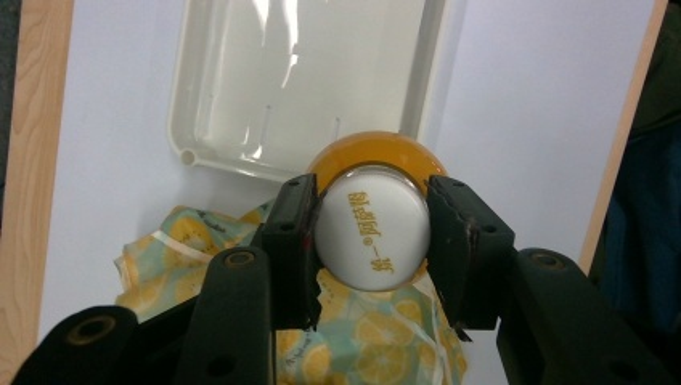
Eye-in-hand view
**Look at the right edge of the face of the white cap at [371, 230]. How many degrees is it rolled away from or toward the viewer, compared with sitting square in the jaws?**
4° toward the viewer.

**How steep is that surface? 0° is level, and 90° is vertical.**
4°.

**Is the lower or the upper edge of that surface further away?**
The lower edge.

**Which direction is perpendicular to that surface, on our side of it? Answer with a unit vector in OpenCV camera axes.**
[-0.07, 0.17, -0.98]

